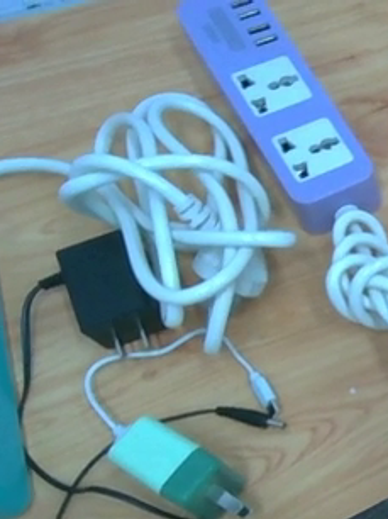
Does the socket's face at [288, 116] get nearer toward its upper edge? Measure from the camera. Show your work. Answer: Normal (right, down, forward): (-0.34, -0.49, -0.80)
Result: Nope.
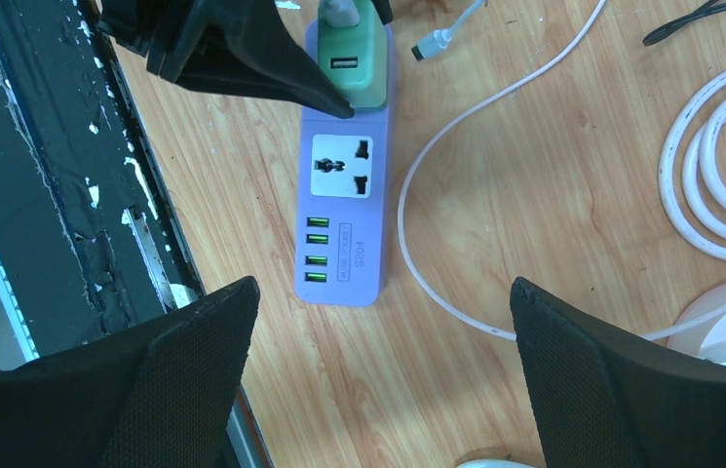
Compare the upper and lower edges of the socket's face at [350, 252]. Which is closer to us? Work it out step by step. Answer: Normal (right, down, forward): (-0.13, 0.15, -0.98)
Result: Upper.
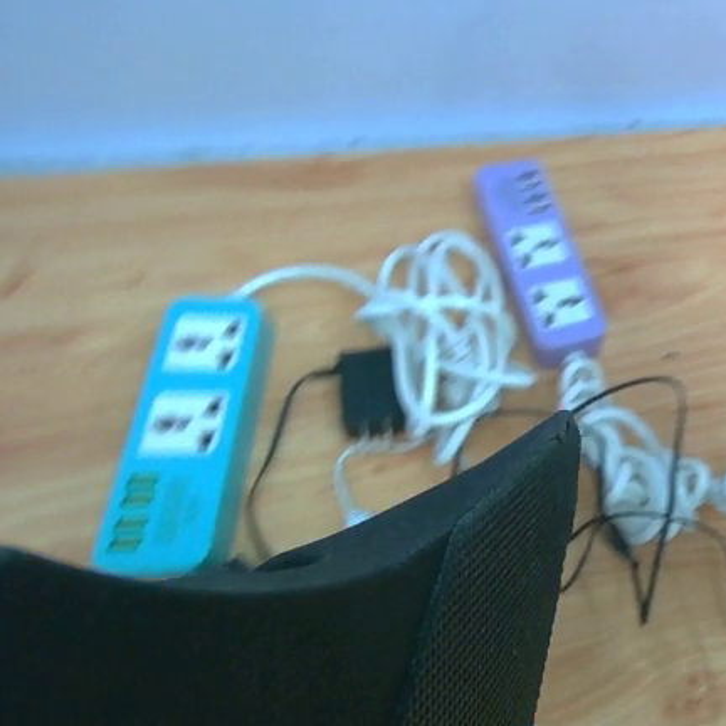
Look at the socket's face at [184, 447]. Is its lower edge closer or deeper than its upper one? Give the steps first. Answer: Normal (right, down, forward): (-0.17, -0.48, -0.86)
Result: Closer.
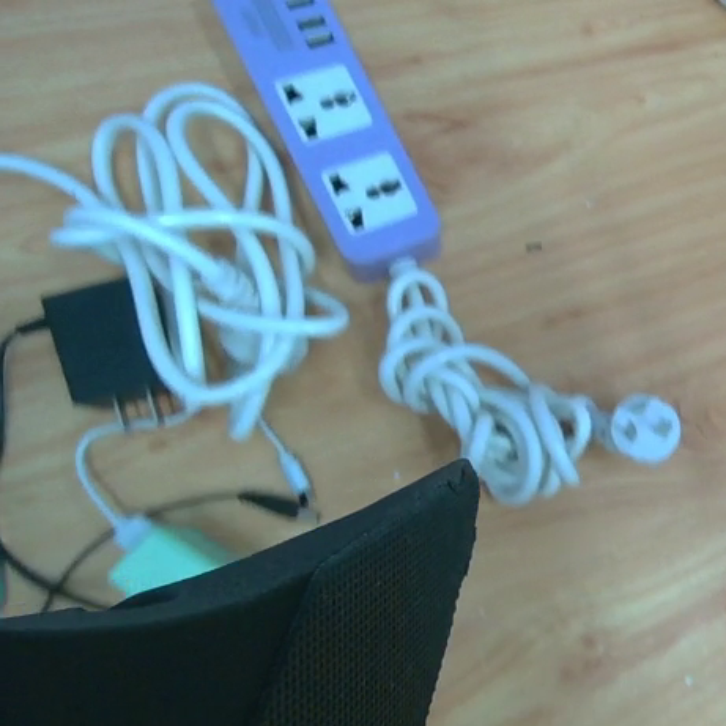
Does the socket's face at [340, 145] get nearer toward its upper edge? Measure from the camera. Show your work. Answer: Normal (right, down, forward): (-0.15, -0.20, -0.97)
Result: Nope.
